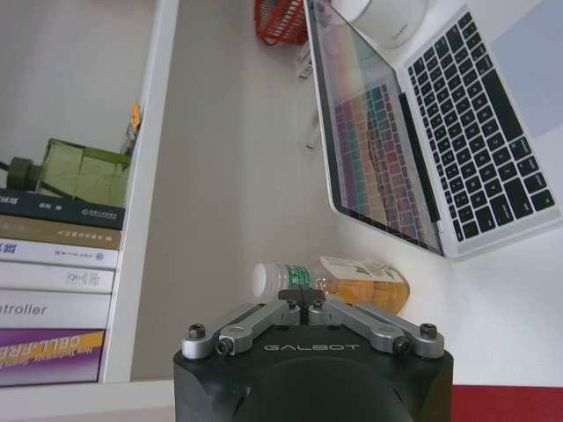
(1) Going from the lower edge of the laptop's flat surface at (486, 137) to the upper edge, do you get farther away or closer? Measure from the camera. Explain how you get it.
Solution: Normal (right, down, forward): [-0.88, -0.17, -0.45]
Result: farther away
